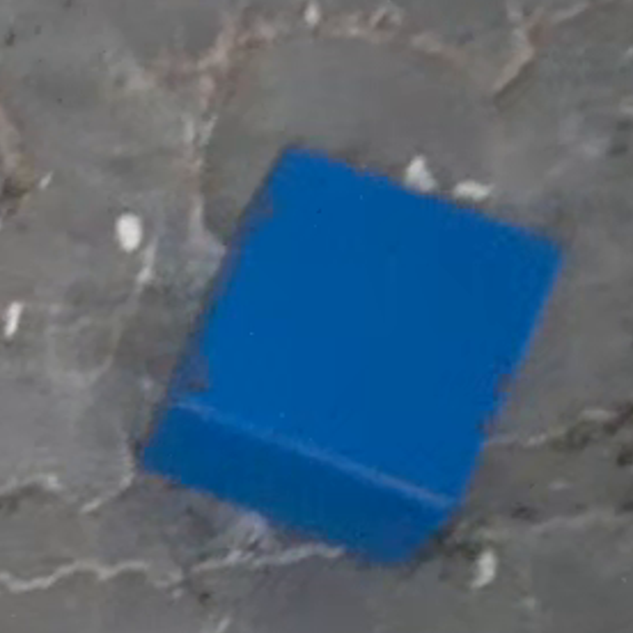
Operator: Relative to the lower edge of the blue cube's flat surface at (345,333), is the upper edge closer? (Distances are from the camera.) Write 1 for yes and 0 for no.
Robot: 0
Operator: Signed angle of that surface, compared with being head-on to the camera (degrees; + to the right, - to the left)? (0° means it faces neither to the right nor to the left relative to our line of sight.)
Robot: 21
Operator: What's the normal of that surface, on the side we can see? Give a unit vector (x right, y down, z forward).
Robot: (0.31, -0.44, -0.84)
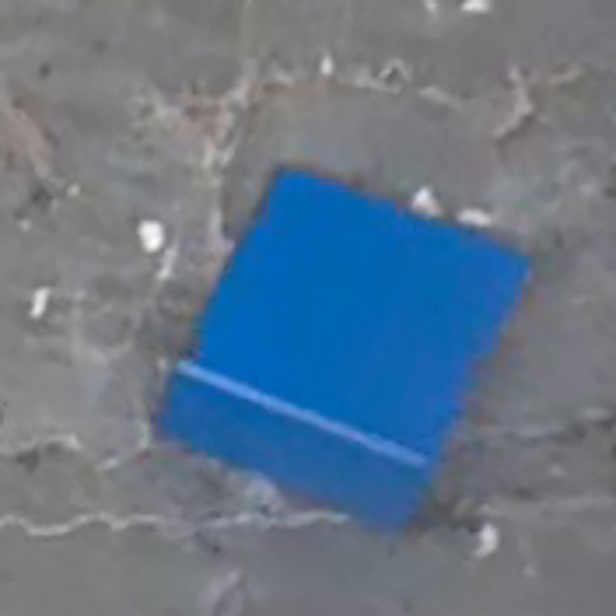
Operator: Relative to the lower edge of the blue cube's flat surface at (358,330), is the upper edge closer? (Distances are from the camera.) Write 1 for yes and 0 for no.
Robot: 0
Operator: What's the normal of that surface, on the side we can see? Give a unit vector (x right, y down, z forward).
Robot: (0.18, -0.52, -0.83)
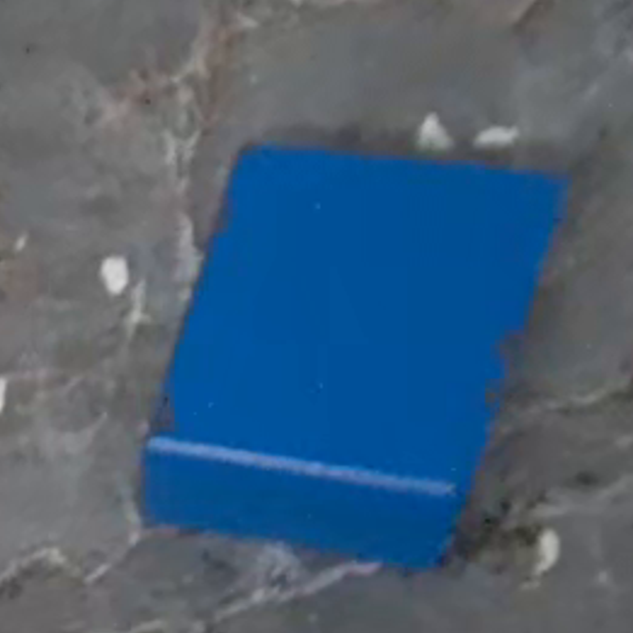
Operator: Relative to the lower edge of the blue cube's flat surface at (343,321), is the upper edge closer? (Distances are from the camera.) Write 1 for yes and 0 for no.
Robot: 0
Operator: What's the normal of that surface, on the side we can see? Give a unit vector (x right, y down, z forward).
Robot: (0.05, -0.51, -0.86)
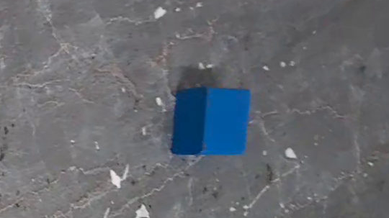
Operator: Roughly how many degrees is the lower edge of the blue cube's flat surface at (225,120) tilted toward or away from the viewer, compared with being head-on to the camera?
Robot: 0 degrees
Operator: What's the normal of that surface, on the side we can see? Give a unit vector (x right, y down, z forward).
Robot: (0.82, -0.02, -0.58)
